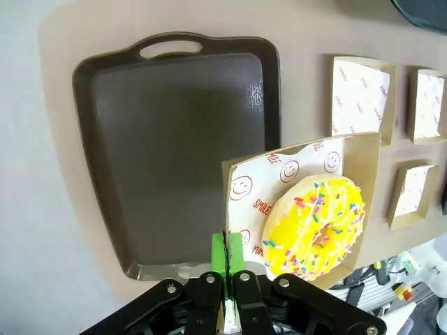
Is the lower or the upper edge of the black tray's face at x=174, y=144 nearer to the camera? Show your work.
Normal (right, down, forward): [0.10, 0.35, -0.93]
Result: The upper edge

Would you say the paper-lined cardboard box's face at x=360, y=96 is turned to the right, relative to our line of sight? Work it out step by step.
Normal (right, down, forward): [0.09, 0.38, -0.92]
Result: Yes

